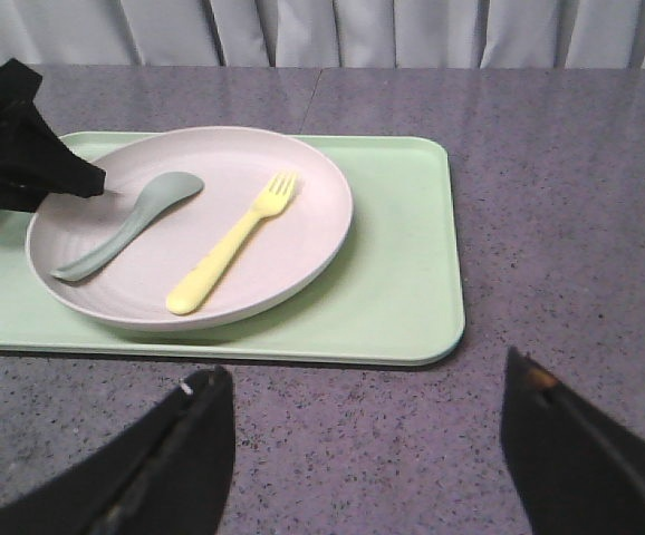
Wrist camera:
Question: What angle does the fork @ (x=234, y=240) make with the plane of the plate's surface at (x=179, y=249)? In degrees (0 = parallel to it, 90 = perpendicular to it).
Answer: 0 deg

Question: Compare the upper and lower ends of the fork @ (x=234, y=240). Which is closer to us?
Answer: Lower

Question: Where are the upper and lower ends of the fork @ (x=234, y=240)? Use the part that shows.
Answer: (x=293, y=171) and (x=172, y=313)

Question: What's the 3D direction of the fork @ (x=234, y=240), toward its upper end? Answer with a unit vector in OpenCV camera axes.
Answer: (0.39, -0.63, 0.67)

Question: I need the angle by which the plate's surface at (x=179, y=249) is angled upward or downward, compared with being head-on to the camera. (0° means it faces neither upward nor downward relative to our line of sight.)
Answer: 51 deg up

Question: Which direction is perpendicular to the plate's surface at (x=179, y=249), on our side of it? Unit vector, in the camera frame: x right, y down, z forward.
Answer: (-0.05, -0.74, -0.67)

